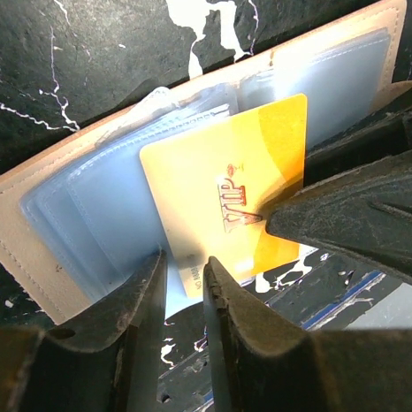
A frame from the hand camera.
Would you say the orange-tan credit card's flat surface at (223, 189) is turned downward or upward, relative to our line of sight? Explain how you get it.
Normal (right, down, forward): (0.31, 0.59, -0.75)
Result: Down.
